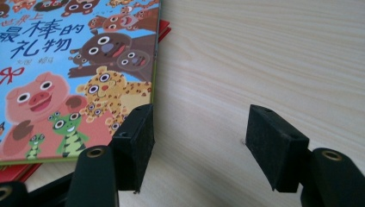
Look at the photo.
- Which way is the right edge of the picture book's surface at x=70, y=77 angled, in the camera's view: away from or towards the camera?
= towards
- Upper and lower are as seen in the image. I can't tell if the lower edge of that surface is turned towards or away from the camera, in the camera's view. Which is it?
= towards
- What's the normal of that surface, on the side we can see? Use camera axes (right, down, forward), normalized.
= x=-0.09, y=-0.57, z=-0.82
